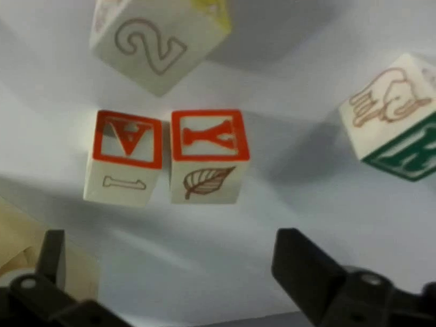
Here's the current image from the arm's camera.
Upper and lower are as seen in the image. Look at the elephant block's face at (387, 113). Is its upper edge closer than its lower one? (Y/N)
N
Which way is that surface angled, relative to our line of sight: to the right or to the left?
Left
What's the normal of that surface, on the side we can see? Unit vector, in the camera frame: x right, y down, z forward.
[-0.81, -0.32, -0.50]
